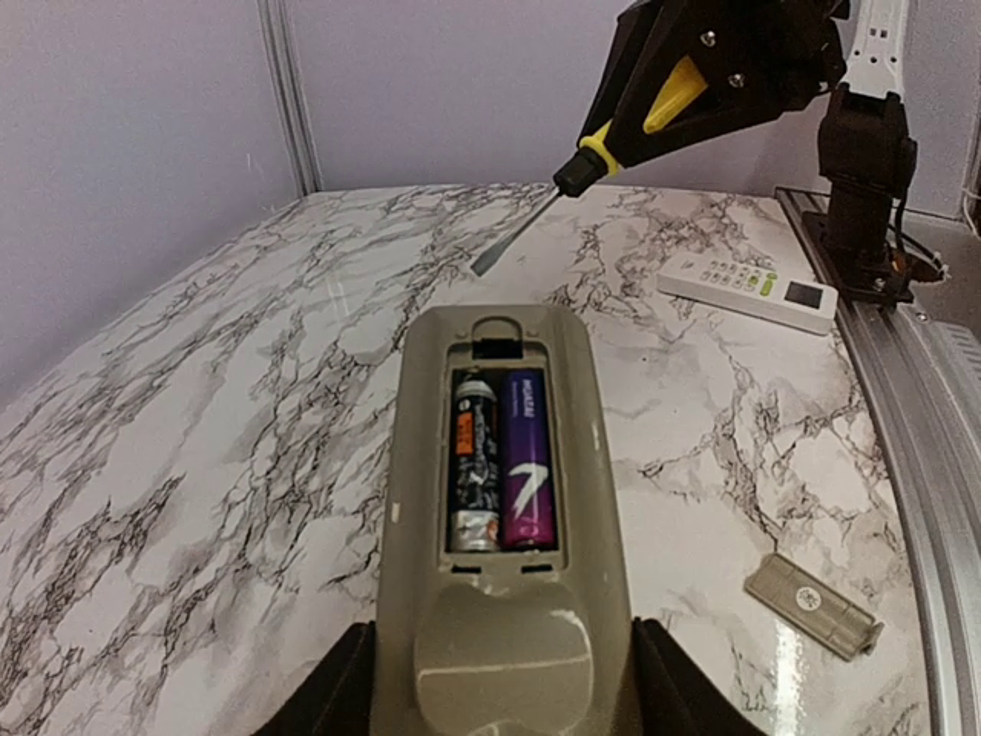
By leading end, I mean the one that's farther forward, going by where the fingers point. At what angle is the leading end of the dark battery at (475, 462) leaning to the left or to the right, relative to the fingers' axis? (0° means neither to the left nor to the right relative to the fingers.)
0°
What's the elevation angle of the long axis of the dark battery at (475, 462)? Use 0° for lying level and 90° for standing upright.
14°
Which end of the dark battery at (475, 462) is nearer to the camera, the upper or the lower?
The lower end
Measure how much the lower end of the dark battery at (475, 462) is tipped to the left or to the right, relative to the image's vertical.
To the left by 1°
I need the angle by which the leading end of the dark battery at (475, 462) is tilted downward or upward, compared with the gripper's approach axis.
Upward by 27°
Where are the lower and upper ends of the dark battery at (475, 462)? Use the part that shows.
(473, 551) and (477, 373)
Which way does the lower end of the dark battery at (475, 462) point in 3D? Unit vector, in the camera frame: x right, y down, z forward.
x=0.00, y=0.76, z=-0.65
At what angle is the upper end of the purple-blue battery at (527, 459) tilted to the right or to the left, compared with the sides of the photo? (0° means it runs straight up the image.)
To the left by 2°
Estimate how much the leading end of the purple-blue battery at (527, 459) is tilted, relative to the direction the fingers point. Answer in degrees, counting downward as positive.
-27
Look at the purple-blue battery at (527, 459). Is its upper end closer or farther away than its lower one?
Farther away
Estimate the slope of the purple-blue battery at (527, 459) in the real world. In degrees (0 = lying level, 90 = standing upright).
14°
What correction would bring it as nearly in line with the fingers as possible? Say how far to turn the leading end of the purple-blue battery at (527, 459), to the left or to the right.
0°
